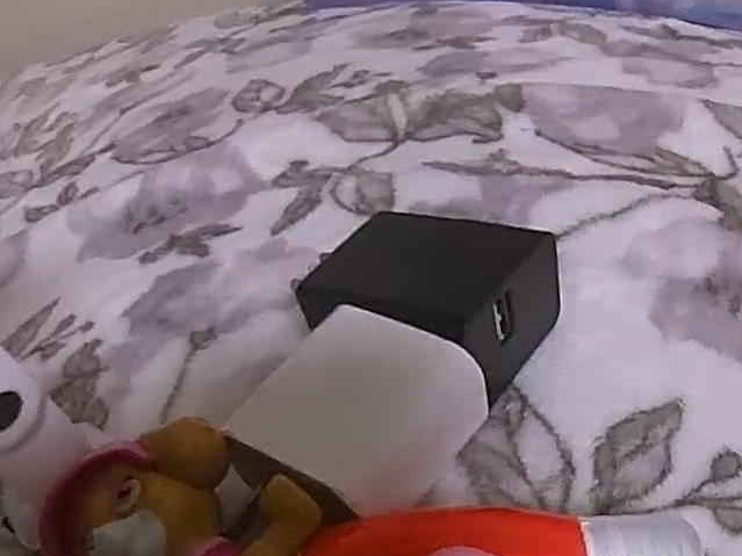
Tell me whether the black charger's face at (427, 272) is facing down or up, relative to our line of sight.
up
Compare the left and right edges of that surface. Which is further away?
left
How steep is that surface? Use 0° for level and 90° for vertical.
5 deg
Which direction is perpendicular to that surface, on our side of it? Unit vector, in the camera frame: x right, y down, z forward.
[-0.27, -0.78, -0.56]
